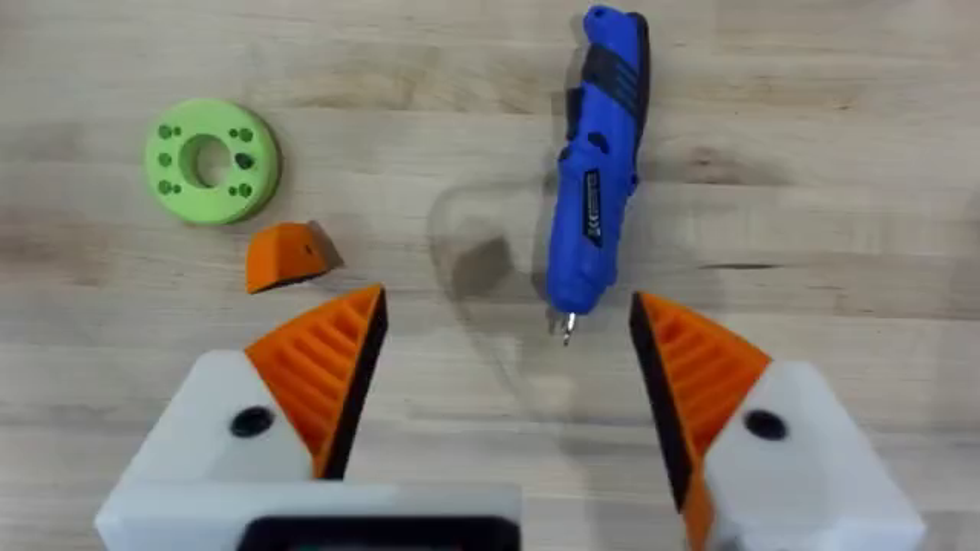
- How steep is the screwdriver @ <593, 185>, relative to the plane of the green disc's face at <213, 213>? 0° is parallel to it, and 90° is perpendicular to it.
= 2 degrees
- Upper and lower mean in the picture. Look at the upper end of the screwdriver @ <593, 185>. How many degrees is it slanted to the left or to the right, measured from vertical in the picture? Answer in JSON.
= {"direction": "right", "degrees": 11}
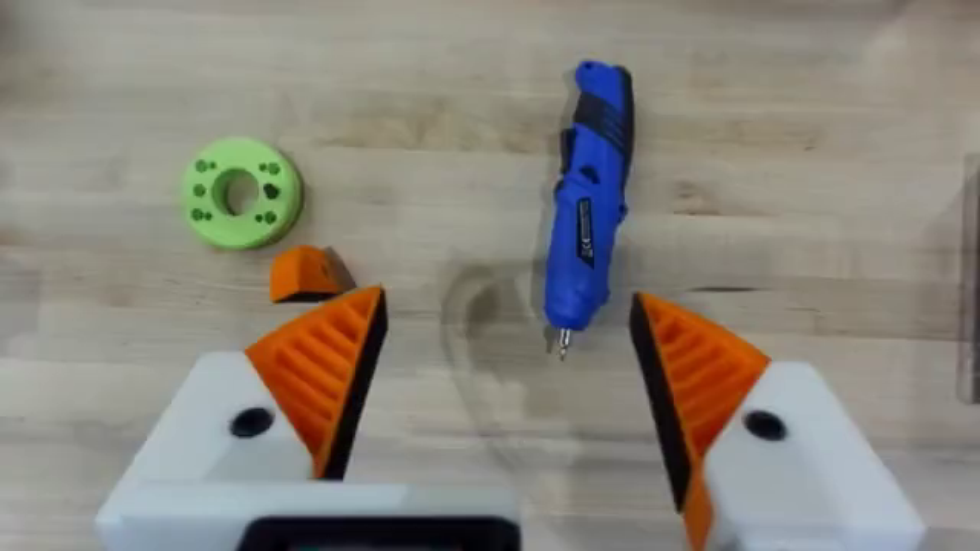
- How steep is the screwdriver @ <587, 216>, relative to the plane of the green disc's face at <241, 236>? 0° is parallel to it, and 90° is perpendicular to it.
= 2 degrees
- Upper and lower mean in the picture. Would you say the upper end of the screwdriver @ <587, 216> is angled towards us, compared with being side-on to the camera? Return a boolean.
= False
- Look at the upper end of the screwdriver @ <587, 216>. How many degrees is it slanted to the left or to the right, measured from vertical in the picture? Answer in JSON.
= {"direction": "right", "degrees": 11}
